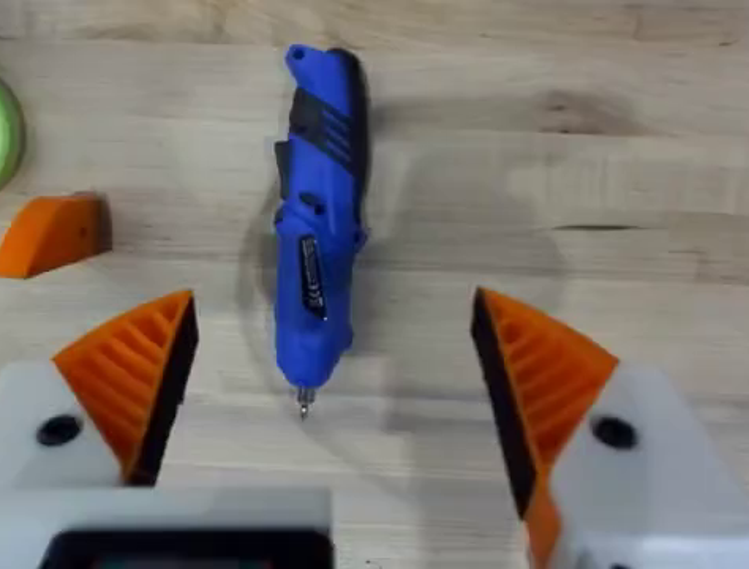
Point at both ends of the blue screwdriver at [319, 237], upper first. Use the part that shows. [331, 47] and [307, 419]
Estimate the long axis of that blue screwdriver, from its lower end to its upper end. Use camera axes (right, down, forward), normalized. x=0.07, y=-0.99, z=-0.12
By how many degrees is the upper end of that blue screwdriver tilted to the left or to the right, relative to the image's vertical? 4 degrees to the right.
